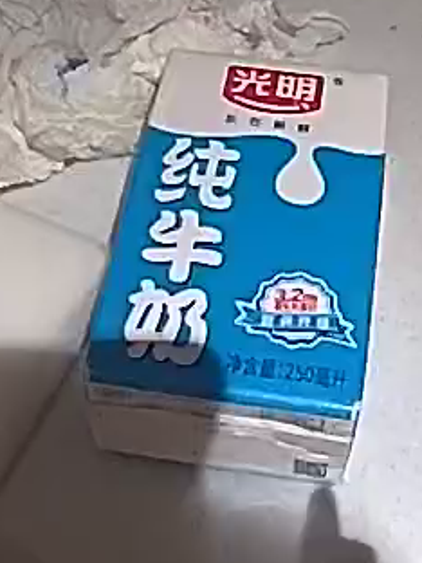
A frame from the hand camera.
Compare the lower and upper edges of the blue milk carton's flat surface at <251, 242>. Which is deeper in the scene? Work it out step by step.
Normal (right, down, forward): (0.01, -0.53, -0.85)
Result: upper

